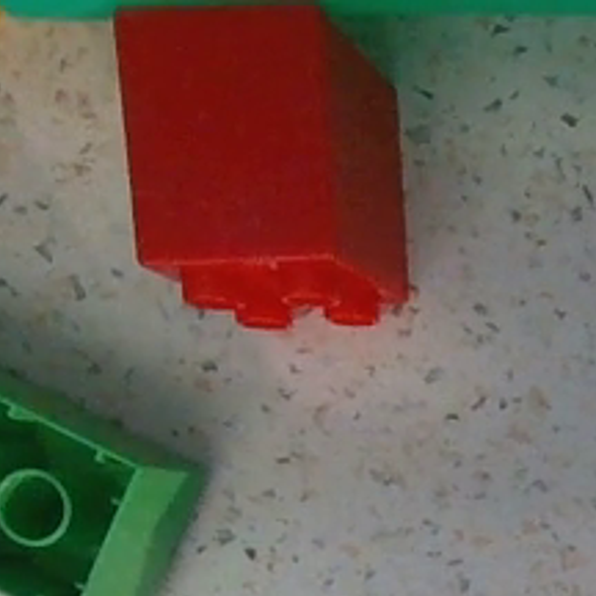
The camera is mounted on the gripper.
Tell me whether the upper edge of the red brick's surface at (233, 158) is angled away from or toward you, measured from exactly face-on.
away from me
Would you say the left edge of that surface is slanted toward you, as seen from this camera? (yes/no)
no
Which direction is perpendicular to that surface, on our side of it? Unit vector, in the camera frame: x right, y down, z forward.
x=-0.41, y=-0.19, z=-0.89
